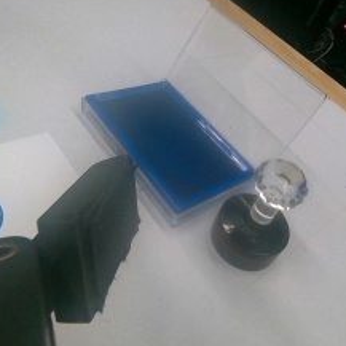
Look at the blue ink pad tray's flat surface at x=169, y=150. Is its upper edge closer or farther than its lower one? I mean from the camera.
farther
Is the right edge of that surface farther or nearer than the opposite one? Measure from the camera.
farther
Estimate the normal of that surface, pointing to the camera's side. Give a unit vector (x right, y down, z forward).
x=0.20, y=-0.66, z=-0.73
